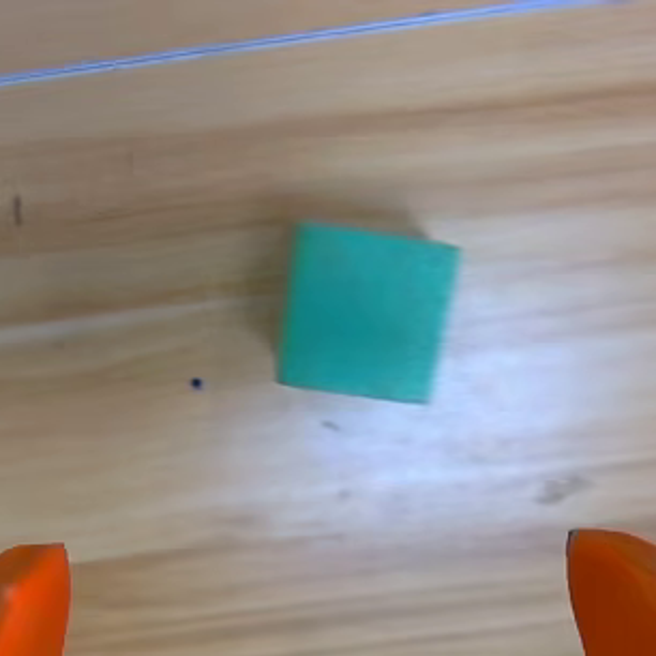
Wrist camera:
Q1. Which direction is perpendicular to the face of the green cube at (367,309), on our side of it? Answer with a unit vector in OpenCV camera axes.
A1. (0.07, 0.14, -0.99)

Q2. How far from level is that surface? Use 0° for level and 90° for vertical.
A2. 1°

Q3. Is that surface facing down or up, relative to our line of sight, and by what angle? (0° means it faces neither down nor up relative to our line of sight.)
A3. down by 7°

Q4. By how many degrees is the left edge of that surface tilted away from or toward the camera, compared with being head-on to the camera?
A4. toward the camera by 7°

